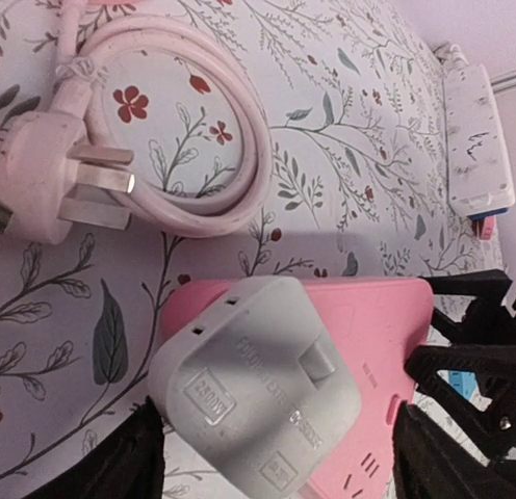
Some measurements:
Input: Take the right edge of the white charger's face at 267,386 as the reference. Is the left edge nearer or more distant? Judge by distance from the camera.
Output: Nearer.
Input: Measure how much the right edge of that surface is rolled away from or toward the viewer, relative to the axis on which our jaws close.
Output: Away by 36°.
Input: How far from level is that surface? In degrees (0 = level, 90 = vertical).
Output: 10°.
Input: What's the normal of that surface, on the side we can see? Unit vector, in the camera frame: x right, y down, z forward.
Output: (0.53, -0.09, -0.84)
